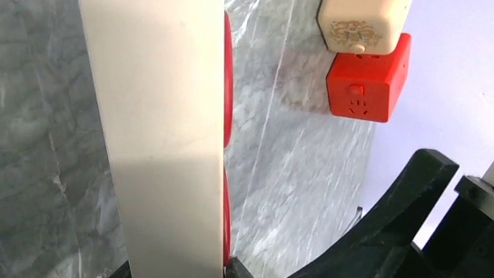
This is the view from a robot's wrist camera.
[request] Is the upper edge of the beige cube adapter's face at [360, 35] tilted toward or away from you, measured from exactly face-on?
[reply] toward
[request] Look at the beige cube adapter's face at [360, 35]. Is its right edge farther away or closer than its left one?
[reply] closer
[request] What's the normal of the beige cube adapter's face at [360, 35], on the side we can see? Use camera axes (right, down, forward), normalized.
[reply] (-0.31, 0.90, -0.29)
